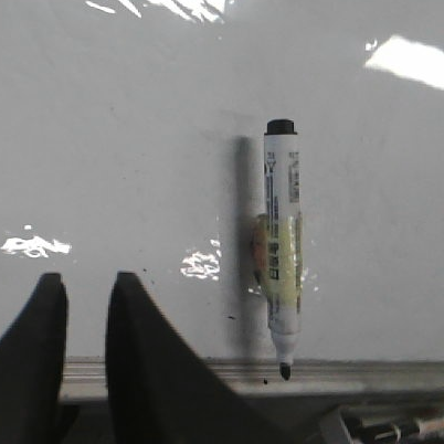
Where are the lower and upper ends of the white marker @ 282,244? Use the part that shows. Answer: 285,379 and 280,119
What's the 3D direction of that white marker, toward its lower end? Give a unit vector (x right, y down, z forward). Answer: (0.00, 1.00, 0.10)
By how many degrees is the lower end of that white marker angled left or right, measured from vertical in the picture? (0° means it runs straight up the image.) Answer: right by 1°
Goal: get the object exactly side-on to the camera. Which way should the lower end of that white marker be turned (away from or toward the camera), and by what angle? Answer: turn it toward the camera by 8°
